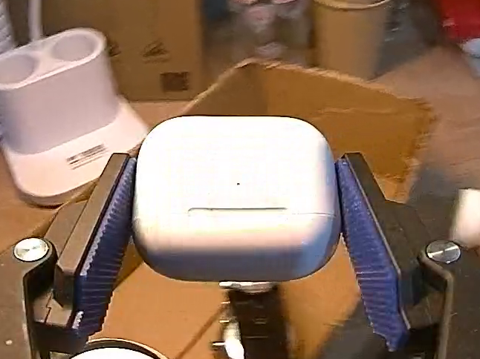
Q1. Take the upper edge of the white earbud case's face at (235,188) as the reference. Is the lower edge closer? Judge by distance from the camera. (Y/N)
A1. Y

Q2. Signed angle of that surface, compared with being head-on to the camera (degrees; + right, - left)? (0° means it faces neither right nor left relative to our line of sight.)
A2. -1

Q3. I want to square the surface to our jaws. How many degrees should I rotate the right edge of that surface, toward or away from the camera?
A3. turn it 1 degree away from the camera

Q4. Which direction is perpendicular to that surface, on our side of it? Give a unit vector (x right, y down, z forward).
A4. x=-0.01, y=-0.43, z=-0.90

